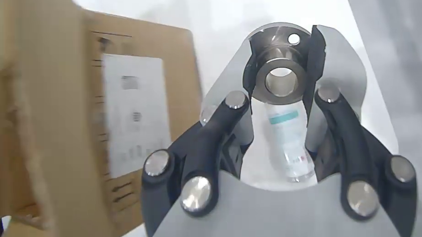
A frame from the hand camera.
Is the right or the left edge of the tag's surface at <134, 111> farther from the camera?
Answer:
Right
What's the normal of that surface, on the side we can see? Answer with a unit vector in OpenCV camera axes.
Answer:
x=0.78, y=-0.13, z=-0.61
